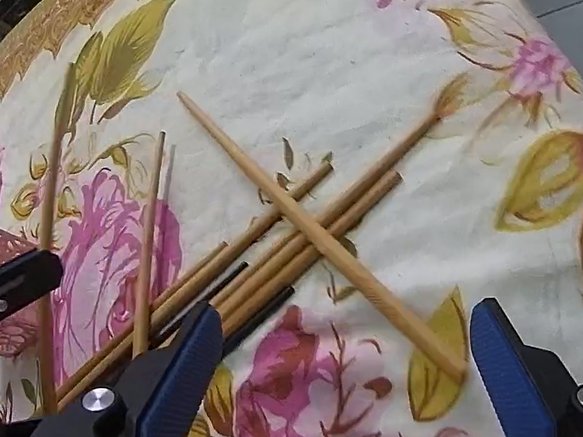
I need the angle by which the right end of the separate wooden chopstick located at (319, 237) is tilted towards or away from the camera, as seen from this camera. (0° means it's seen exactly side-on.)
38° towards the camera
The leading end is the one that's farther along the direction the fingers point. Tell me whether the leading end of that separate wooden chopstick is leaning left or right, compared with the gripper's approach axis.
left
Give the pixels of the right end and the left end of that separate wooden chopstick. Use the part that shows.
(465, 377) and (178, 92)
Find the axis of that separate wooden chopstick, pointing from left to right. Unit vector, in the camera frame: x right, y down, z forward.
[0.58, 0.59, -0.56]
